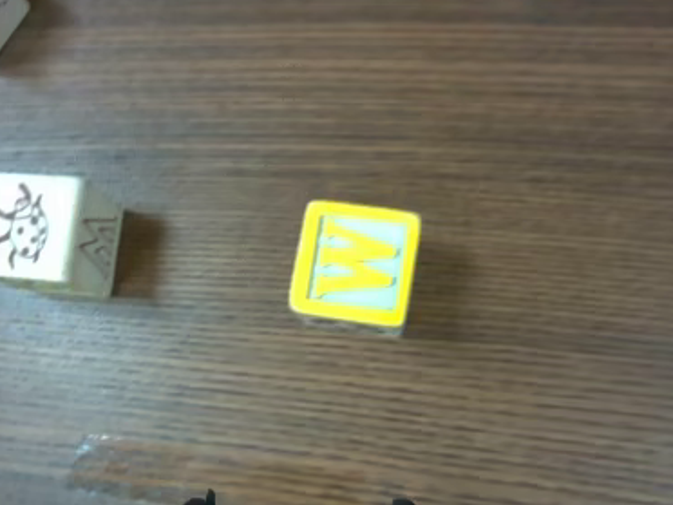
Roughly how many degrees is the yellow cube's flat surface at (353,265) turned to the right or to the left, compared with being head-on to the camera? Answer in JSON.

{"direction": "left", "degrees": 1}

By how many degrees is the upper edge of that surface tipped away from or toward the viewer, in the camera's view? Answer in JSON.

{"direction": "away", "degrees": 12}

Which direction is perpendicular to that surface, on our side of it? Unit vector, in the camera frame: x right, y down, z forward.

[-0.04, -0.22, -0.97]

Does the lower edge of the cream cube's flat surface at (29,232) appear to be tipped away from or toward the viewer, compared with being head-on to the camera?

toward

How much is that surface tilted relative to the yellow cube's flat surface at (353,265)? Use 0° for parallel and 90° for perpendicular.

2°

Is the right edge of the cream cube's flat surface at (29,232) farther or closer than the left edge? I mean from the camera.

closer

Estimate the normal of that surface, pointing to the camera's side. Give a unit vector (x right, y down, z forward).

[-0.07, -0.21, -0.97]

